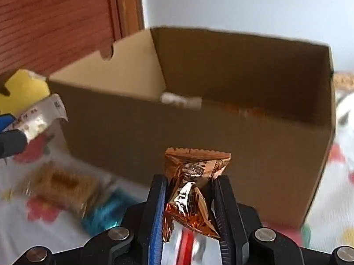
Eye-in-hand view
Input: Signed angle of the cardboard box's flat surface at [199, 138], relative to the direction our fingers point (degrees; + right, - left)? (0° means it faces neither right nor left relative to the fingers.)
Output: -26
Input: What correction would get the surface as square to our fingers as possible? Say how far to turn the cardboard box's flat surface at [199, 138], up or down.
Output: turn it 20 degrees up
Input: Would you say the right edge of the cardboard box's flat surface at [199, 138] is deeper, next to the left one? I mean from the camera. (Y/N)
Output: N
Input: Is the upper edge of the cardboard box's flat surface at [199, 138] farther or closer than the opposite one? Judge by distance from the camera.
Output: closer
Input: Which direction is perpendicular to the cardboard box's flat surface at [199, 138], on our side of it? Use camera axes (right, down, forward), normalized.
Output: x=-0.45, y=0.57, z=-0.69
